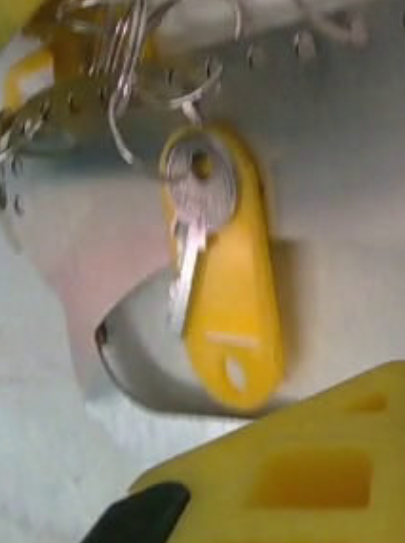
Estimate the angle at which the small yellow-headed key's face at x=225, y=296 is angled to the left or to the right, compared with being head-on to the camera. to the left by 44°
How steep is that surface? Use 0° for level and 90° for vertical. 8°
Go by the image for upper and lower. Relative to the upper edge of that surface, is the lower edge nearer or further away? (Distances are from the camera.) further away
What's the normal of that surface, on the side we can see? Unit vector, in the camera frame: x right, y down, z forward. [-0.68, 0.29, -0.67]
